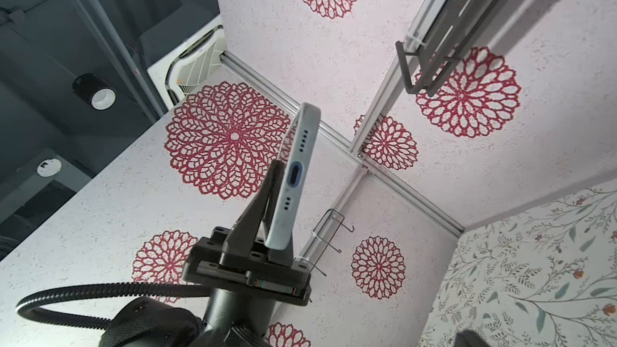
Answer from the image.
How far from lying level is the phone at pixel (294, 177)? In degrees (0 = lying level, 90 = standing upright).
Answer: 21 deg.
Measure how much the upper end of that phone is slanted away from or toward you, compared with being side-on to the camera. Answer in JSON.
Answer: {"direction": "away", "degrees": 5}
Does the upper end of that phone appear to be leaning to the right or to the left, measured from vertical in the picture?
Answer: Right.
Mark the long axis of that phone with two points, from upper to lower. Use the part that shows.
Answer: (311, 104) and (276, 249)
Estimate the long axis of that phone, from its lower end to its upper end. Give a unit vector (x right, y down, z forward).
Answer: (0.25, -0.96, 0.11)
